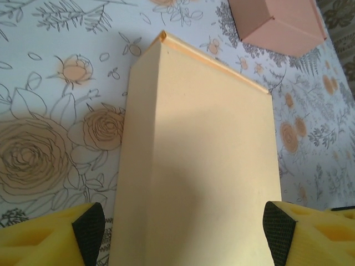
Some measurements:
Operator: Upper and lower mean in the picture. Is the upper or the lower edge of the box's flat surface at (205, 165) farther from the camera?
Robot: The upper edge.
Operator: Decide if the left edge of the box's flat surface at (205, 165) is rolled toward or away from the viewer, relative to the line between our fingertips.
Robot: Toward the viewer.
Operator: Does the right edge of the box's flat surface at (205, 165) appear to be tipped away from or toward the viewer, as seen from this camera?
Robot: Away from the viewer.
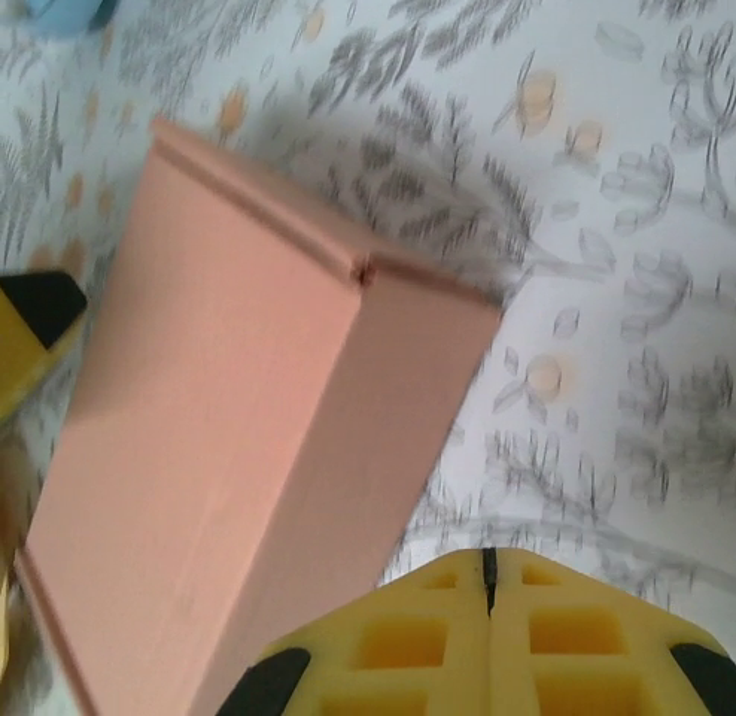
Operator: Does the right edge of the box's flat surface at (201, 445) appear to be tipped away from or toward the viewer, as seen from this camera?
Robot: Toward the viewer.
